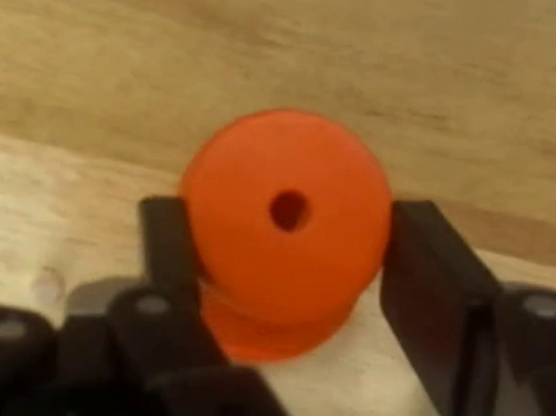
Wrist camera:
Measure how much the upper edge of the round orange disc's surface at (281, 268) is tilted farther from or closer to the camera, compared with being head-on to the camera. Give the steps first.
Normal (right, down, forward): (0.14, -0.10, -0.98)
Result: farther by 2 degrees
